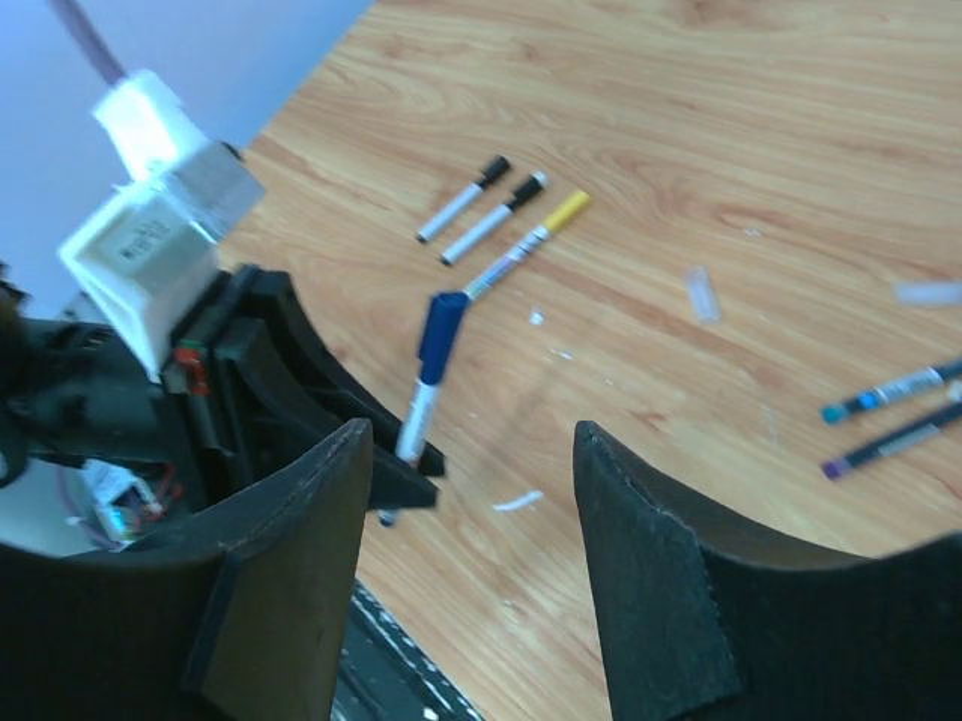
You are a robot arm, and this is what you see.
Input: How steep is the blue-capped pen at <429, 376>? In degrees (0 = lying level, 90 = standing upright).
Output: 48 degrees
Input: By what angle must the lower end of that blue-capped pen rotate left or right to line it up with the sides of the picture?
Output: turn it right by 14 degrees
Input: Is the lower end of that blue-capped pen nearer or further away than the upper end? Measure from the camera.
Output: further away
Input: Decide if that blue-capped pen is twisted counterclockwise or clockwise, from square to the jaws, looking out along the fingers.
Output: clockwise
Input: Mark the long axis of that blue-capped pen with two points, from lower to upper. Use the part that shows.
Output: <408, 464> and <451, 289>
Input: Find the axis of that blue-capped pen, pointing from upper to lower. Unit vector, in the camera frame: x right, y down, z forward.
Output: [-0.24, 0.74, 0.63]
